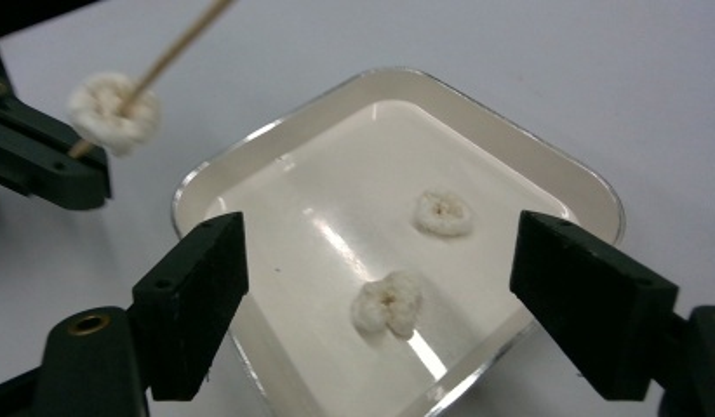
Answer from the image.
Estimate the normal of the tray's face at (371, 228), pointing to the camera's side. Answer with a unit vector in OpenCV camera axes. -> (-0.13, -0.60, -0.79)
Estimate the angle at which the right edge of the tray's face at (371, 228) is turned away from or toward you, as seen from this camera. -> Toward me by 7°
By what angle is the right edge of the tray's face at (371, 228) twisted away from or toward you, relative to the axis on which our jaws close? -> Toward me by 10°
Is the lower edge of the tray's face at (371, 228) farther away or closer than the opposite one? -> Closer
